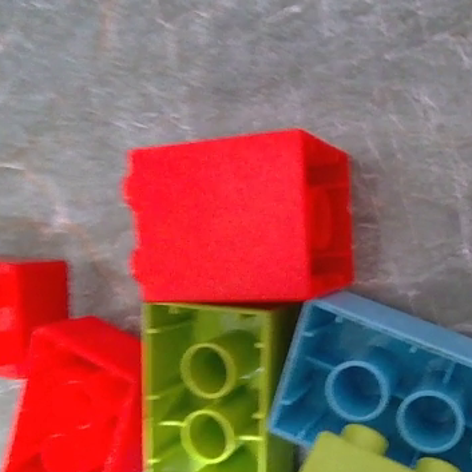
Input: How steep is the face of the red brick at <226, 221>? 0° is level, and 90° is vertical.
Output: 1 degree
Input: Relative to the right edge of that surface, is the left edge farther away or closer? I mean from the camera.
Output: farther away
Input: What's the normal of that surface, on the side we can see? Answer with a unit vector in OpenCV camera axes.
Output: x=-0.46, y=0.02, z=-0.89
